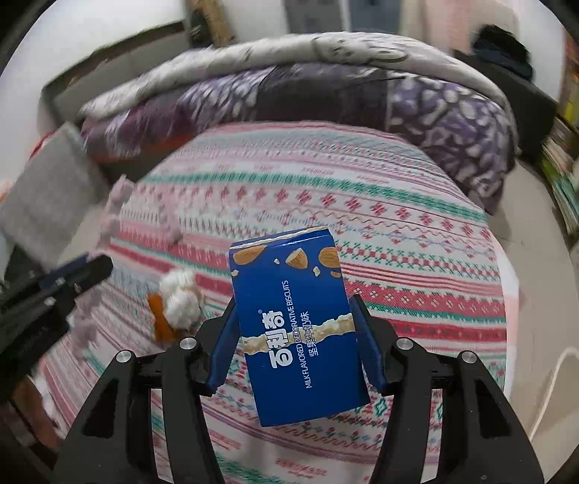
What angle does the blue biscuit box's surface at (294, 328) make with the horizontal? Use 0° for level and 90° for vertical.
16 deg
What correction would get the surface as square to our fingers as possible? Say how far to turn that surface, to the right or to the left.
turn it left by 1 deg
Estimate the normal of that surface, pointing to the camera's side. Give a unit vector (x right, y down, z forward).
[-0.02, -0.37, -0.93]
